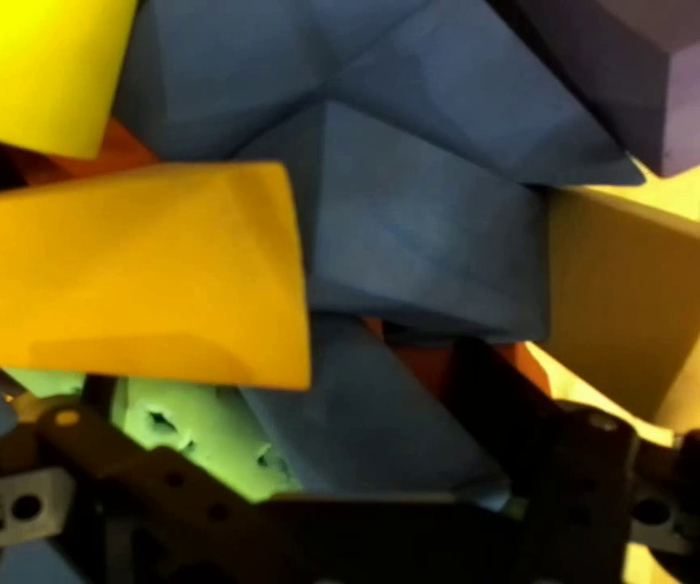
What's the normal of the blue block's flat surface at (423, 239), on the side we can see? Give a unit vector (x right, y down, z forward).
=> x=0.57, y=-0.02, z=-0.82
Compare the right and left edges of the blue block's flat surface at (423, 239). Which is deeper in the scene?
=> Right.
